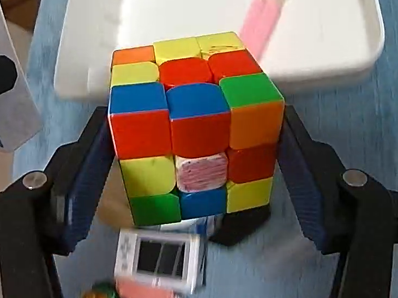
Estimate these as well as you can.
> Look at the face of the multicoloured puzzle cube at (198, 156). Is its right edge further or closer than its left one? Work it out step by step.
Normal (right, down, forward): (0.13, 0.62, -0.77)
Result: further
